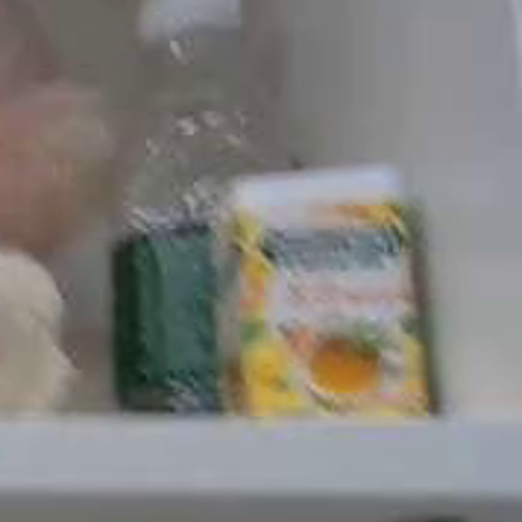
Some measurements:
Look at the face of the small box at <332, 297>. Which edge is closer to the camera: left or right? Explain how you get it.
Normal (right, down, forward): x=0.19, y=-0.31, z=-0.93
Result: left
